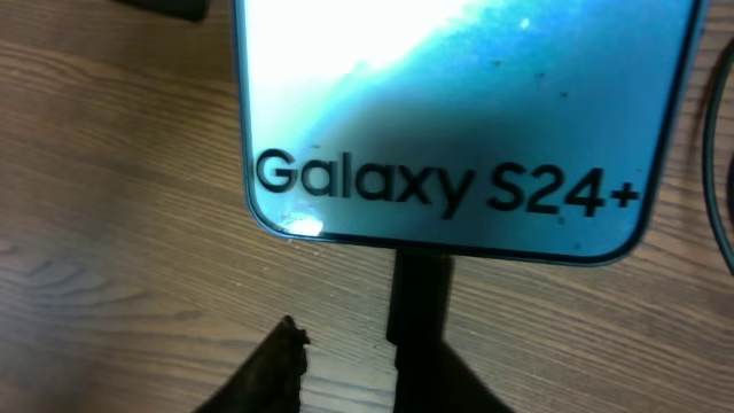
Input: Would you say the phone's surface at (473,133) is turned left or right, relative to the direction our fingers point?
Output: left
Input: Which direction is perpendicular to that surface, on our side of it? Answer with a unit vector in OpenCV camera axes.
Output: (-0.16, 0.29, -0.94)
